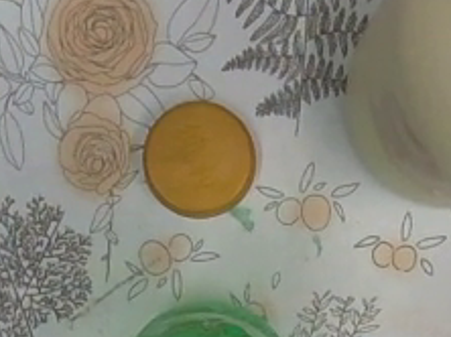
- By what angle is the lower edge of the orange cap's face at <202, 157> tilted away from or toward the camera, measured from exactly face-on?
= toward the camera by 5 deg
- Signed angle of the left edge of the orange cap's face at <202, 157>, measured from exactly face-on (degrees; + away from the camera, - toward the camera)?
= 3
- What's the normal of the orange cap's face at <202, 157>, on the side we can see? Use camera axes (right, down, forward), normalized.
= (-0.02, -0.08, -1.00)
